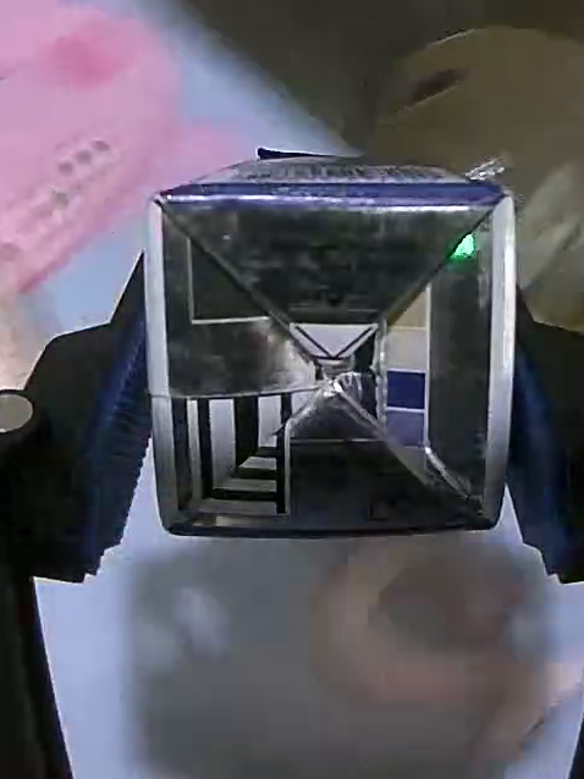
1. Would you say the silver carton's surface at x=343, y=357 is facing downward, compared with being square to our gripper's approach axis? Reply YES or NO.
NO
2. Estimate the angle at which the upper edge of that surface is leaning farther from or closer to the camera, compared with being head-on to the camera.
Closer by 9°
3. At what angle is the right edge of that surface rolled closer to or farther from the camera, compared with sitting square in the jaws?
Closer by 1°
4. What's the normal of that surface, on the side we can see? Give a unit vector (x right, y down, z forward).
(-0.04, 0.21, -0.98)
